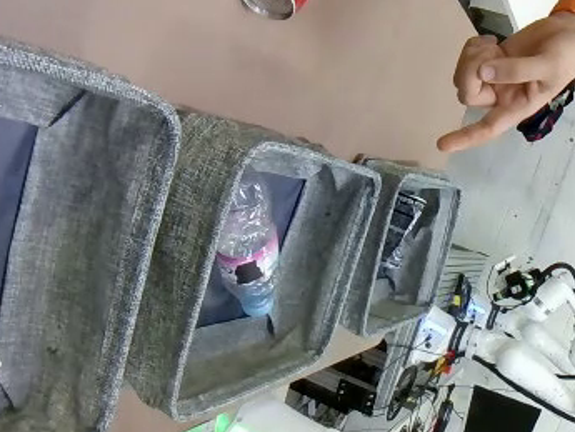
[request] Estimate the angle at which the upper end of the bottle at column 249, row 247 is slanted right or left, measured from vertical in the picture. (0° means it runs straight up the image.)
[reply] left by 2 deg
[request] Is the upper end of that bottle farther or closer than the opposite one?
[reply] closer
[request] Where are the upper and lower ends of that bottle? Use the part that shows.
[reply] column 247, row 177 and column 251, row 318
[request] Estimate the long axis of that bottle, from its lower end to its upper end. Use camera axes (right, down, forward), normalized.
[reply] (0.02, -0.78, -0.63)
